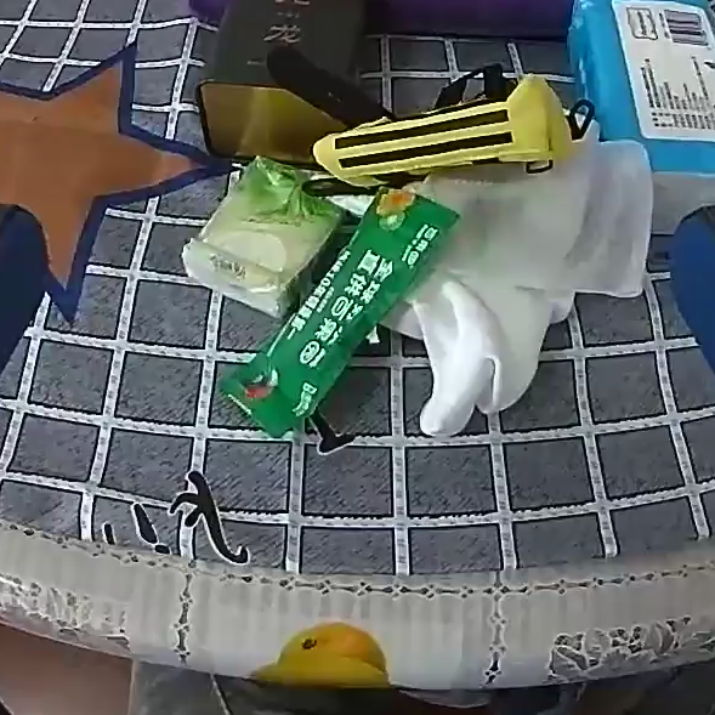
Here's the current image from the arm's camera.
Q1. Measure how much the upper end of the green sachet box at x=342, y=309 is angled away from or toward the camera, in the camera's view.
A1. toward by 1°

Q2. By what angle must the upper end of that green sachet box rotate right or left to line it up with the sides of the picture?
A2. turn it left by 39°

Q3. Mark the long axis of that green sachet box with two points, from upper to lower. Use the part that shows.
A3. x=430, y=194 and x=250, y=420

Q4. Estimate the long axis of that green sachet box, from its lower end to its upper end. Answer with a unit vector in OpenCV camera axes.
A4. x=0.61, y=-0.79, z=-0.06

